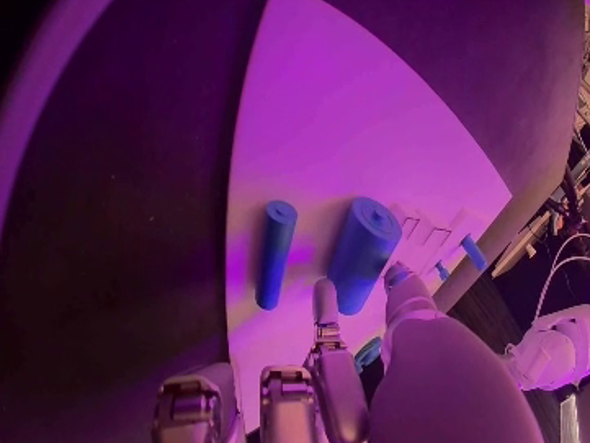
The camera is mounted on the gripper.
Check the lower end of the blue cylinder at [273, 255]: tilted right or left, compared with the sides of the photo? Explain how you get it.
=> Ends: lower [266, 309]; upper [284, 202]
Result: Left
